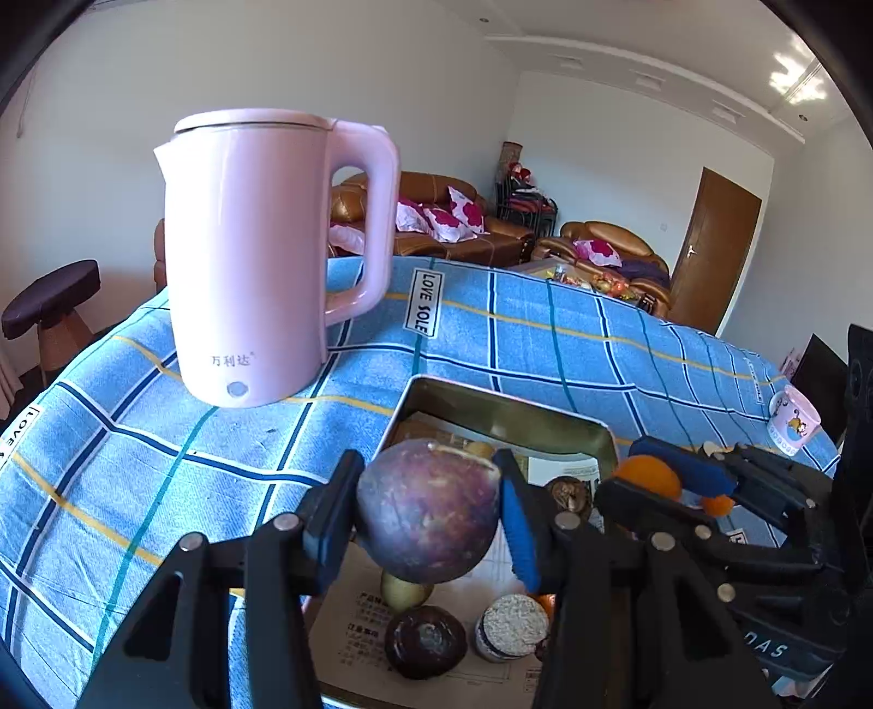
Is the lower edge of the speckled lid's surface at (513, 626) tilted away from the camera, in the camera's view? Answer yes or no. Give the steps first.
Normal (right, down, forward): x=0.22, y=-0.85, z=-0.47
Result: no
